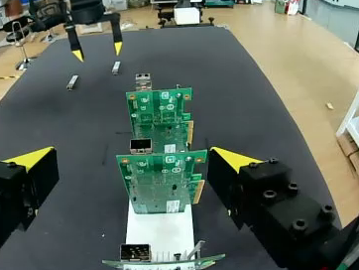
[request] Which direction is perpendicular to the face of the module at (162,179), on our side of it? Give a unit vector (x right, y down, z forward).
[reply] x=0.10, y=0.75, z=-0.66
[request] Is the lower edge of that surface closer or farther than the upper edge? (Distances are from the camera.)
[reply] farther
